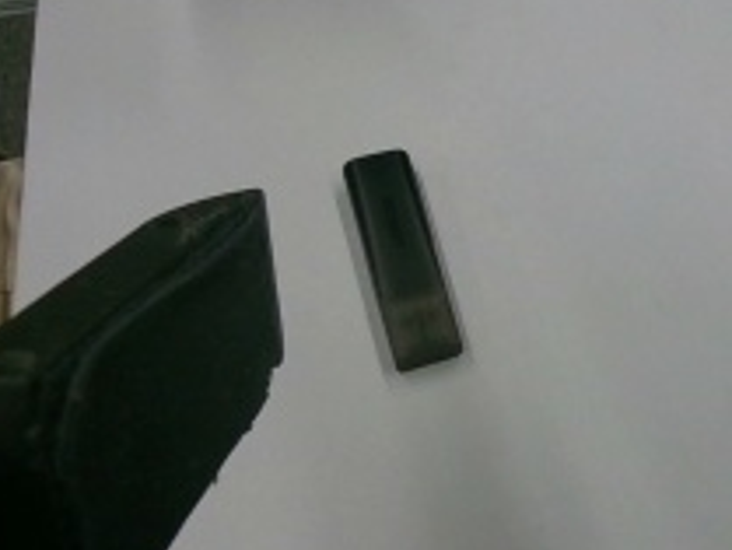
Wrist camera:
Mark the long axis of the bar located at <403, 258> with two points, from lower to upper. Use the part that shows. <430, 364> and <376, 154>
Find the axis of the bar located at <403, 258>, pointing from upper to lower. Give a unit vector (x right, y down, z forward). [0.19, 0.83, -0.52]
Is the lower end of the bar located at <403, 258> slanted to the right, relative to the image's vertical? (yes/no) Yes.
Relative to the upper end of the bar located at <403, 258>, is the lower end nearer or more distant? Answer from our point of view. Nearer.
